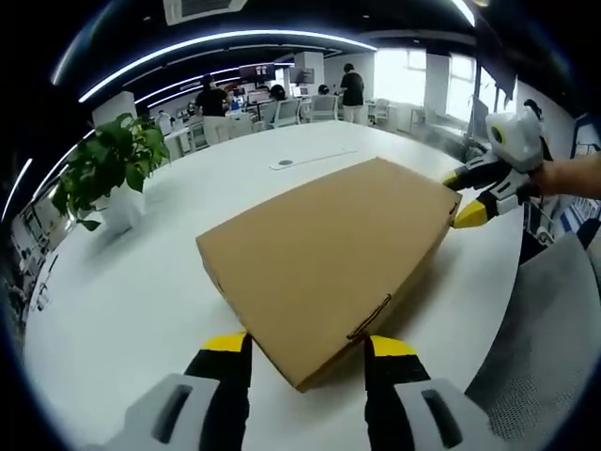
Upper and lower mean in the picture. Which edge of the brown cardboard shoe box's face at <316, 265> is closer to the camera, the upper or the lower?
lower
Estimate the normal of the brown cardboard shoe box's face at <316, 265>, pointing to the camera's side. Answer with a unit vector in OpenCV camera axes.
(-0.06, -0.77, -0.64)
